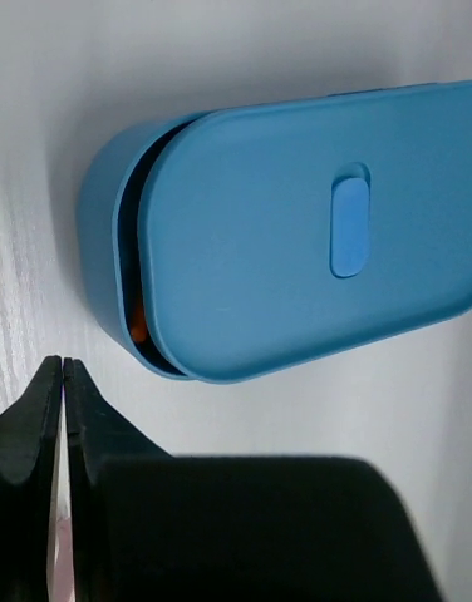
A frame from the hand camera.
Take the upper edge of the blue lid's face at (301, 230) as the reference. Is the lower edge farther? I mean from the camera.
Yes.
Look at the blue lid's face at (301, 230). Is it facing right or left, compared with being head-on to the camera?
Right.
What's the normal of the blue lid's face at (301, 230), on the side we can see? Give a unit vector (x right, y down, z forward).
x=0.63, y=0.26, z=-0.73
